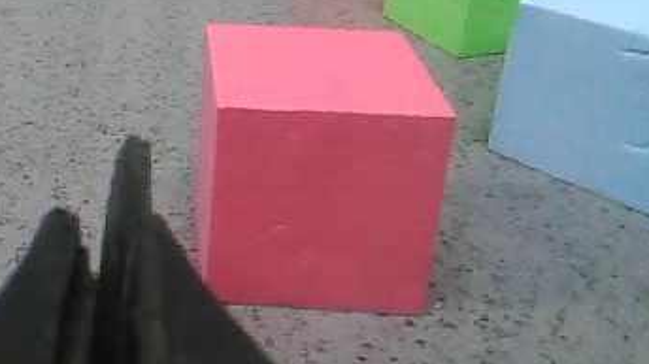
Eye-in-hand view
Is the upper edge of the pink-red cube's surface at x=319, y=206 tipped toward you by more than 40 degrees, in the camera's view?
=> No.
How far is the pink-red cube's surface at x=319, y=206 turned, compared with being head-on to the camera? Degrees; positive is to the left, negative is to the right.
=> -7
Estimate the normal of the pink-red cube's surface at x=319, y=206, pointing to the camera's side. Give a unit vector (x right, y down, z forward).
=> (0.12, 0.49, -0.87)
